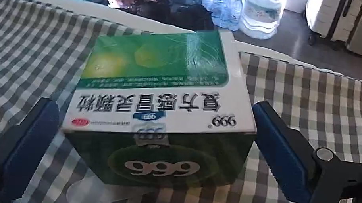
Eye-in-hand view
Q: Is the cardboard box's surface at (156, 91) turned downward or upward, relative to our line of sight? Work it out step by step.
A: Normal (right, down, forward): x=0.00, y=-0.60, z=-0.80
Result: up
